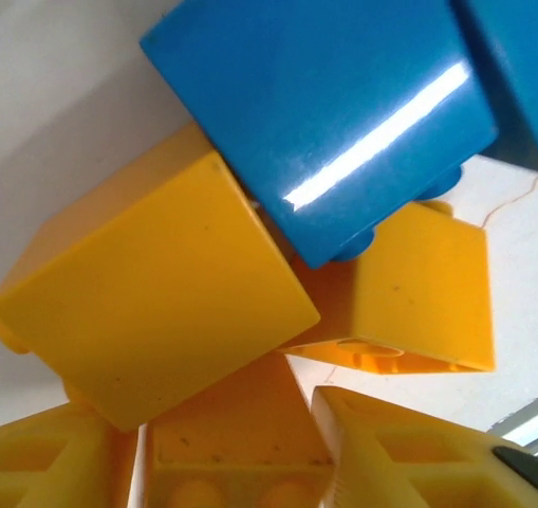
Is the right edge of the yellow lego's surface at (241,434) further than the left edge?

Yes.

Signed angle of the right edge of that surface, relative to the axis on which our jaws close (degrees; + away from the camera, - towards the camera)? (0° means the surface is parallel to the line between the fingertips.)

11

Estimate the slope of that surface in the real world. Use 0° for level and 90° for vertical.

80 deg.

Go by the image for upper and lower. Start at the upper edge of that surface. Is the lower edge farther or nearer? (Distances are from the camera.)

Nearer.

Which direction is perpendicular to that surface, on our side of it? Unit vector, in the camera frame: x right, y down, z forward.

(0.24, -0.82, -0.52)

